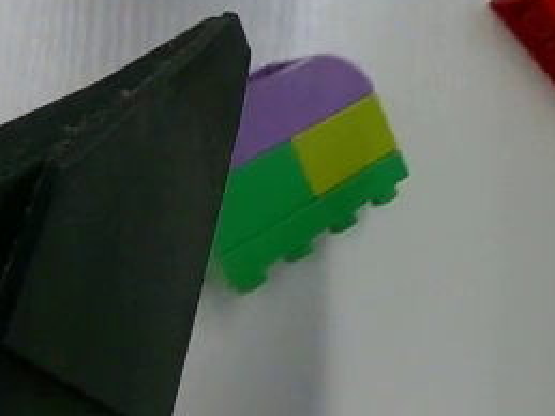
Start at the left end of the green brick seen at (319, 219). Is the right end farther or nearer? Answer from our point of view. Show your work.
Ends: right (406, 165); left (226, 276)
Axis, left to right (right, down, forward): (0.83, -0.46, 0.32)
Result: Farther.
